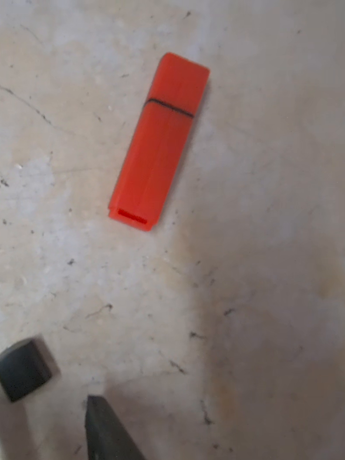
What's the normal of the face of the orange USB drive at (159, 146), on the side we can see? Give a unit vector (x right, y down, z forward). x=0.46, y=-0.08, z=-0.88
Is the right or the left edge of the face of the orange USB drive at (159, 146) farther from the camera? the right edge
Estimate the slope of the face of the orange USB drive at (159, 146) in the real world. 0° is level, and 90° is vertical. 1 degree
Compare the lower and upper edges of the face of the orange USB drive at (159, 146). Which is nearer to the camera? the lower edge
